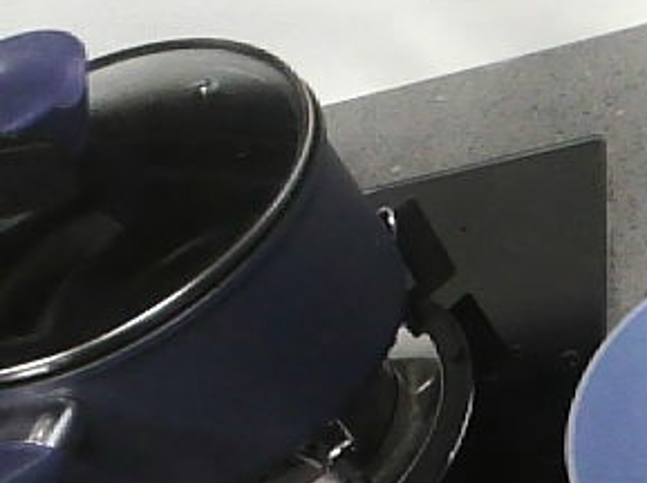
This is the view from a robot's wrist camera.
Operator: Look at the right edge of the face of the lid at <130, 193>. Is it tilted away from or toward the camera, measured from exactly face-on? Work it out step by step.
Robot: Normal (right, down, forward): x=-0.35, y=-0.68, z=-0.64
Result: Toward the camera
